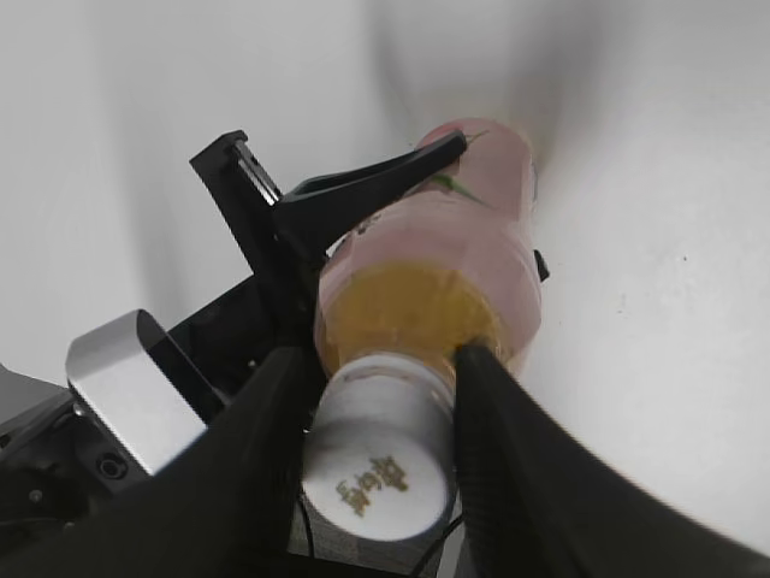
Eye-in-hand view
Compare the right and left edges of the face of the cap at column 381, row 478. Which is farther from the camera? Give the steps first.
Normal (right, down, forward): (-0.19, 0.33, -0.92)
Result: left
